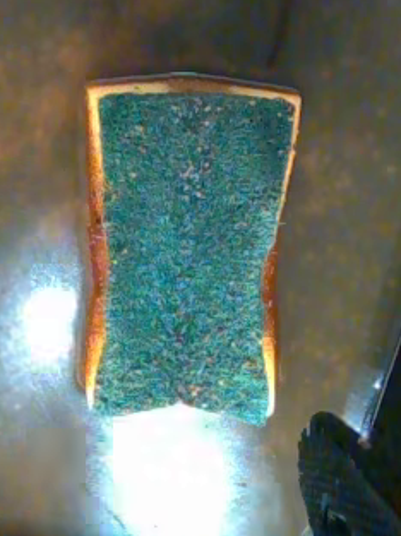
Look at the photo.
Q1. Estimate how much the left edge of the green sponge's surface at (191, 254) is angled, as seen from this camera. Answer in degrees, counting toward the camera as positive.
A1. 5

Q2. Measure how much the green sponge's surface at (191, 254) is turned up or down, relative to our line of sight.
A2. 14 degrees down

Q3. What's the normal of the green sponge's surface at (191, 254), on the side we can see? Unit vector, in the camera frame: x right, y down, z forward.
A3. x=0.10, y=0.27, z=-0.96

